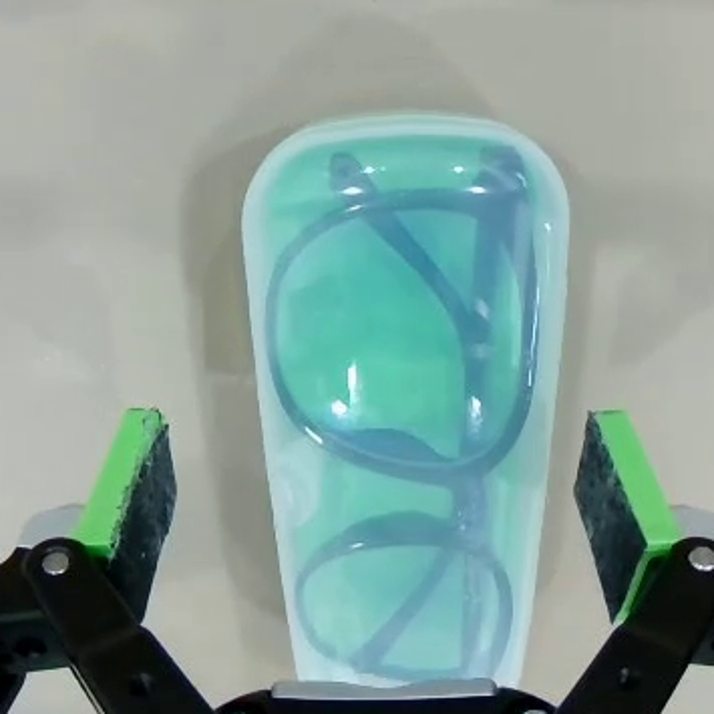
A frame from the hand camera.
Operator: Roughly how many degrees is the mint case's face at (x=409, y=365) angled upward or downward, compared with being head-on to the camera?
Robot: 22 degrees down
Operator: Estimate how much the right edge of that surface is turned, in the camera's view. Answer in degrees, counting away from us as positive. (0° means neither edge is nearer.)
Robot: 0
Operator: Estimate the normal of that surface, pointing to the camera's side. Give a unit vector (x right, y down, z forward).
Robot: [-0.07, 0.37, -0.93]
